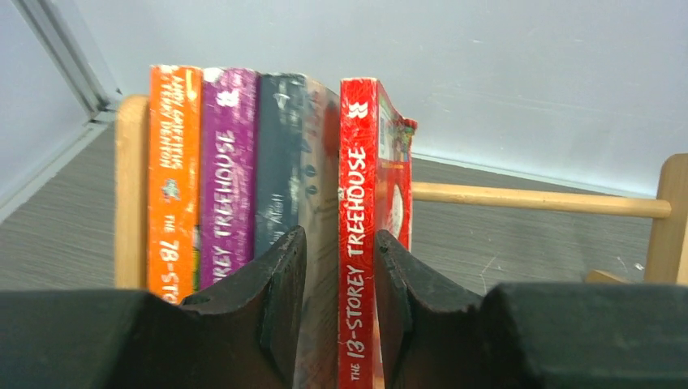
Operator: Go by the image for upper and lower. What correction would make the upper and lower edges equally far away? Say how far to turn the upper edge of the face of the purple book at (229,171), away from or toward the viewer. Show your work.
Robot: Normal (right, down, forward): [-0.08, 0.06, -1.00]
Result: 0°
